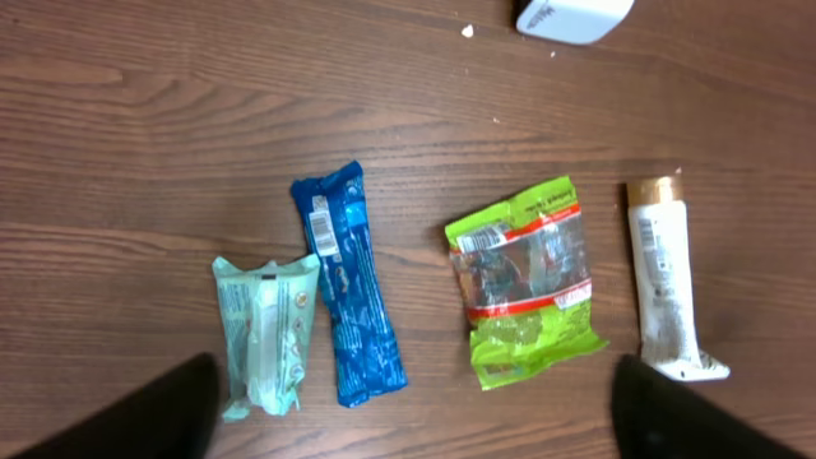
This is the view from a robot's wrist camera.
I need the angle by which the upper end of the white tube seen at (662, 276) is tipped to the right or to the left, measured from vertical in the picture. 8° to the left
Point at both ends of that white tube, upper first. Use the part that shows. (649, 179) and (676, 379)
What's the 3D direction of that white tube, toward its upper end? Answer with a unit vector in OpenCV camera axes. (-0.17, -0.99, -0.04)
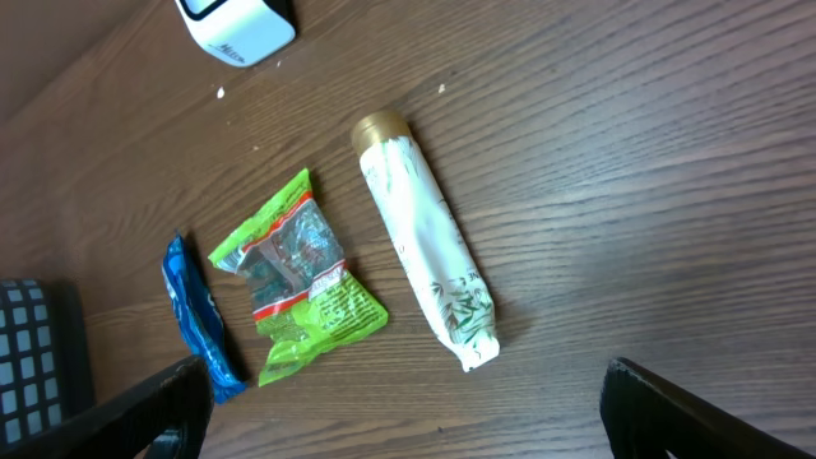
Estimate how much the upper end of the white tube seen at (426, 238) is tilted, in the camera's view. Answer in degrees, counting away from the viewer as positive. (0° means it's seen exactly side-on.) 8
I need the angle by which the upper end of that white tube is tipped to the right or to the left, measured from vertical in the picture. 26° to the left
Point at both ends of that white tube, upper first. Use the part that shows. (368, 116) and (485, 362)
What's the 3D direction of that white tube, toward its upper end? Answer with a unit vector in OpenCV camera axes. (-0.42, -0.89, 0.16)
